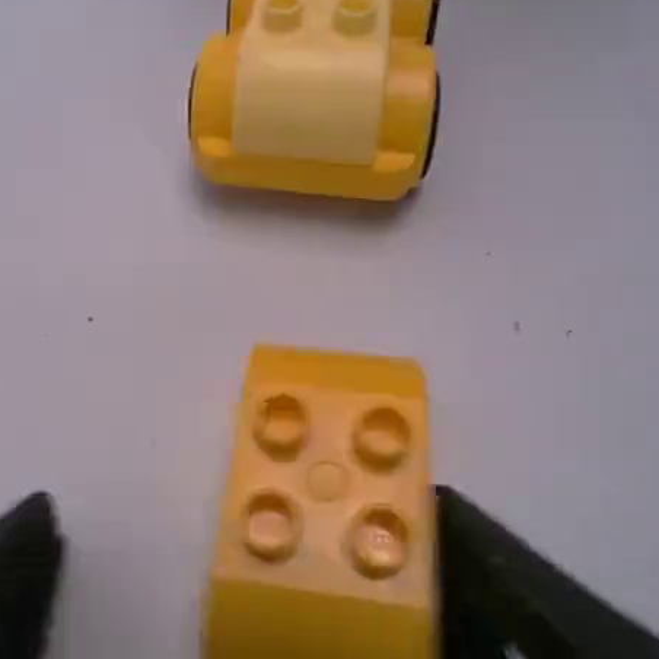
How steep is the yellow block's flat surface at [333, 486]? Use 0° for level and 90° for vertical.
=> 1°.
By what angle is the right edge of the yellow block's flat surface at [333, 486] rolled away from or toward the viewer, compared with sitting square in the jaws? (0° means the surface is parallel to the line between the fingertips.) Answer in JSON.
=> {"direction": "toward", "degrees": 3}
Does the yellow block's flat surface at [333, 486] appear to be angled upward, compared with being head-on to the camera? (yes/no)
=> Yes.
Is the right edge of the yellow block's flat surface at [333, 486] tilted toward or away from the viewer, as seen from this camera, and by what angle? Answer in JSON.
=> {"direction": "away", "degrees": 5}
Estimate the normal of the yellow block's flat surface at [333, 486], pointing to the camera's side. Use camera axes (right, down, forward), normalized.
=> x=0.07, y=-0.55, z=-0.83
